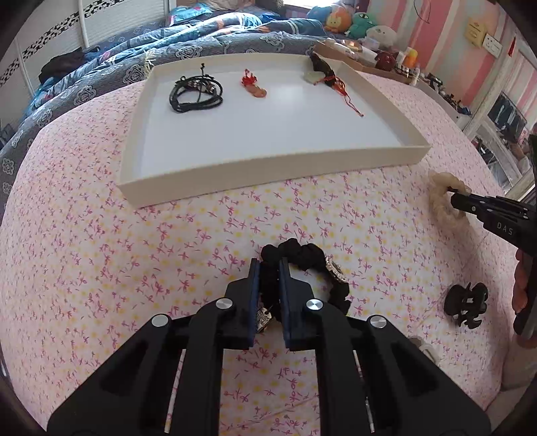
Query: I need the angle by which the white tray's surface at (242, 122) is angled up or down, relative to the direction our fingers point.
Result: up by 43°
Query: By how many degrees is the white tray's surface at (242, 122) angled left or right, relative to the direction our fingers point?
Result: right by 8°
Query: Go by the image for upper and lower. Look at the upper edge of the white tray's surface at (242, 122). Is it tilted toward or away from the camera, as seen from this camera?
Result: away
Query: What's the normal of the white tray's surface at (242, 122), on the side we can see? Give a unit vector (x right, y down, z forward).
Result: (0.12, -0.44, -0.89)
